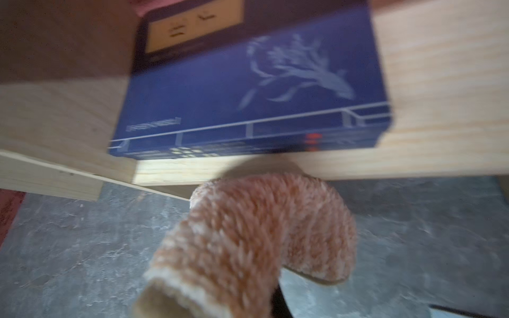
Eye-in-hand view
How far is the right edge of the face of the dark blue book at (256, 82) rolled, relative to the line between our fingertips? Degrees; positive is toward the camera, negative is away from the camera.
19
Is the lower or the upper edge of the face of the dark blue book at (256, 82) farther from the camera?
upper
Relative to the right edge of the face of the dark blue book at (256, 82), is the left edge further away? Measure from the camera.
yep
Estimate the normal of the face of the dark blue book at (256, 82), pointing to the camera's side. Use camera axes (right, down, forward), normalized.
x=-0.31, y=-0.30, z=-0.90
